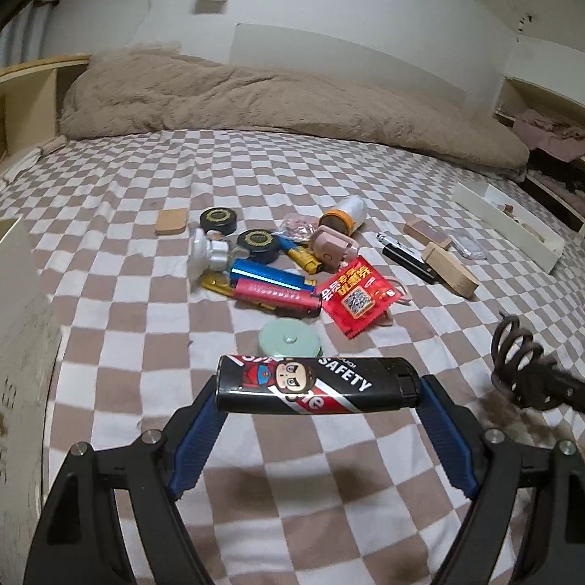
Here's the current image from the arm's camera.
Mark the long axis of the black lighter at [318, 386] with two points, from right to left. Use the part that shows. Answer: [419, 383] and [216, 383]
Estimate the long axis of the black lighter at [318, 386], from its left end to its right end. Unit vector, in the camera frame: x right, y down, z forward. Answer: x=1.00, y=0.05, z=0.06
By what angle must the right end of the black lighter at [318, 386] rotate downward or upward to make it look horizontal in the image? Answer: 0°.
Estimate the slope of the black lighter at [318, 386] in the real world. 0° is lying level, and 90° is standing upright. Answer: 3°.
